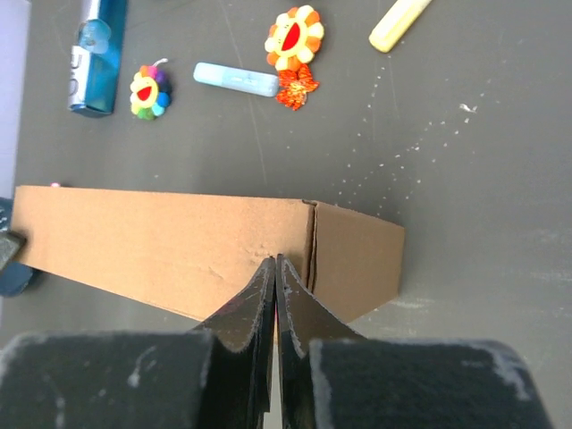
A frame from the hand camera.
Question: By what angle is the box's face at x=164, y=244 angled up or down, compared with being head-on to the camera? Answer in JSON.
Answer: {"direction": "up", "degrees": 5}

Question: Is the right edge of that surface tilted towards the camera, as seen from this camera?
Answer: yes

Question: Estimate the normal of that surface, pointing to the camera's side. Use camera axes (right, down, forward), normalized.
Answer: (-0.49, -0.12, -0.86)

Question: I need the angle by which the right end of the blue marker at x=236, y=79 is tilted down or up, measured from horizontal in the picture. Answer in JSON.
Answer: {"direction": "down", "degrees": 10}

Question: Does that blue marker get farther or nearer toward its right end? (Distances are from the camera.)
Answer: nearer

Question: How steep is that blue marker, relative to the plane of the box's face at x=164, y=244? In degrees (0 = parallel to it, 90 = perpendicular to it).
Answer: 4 deg

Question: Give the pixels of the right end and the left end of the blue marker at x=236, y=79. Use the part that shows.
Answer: x=278, y=87 and x=193, y=71

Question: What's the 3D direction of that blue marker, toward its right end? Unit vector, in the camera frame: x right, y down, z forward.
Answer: (0.83, 0.32, -0.45)

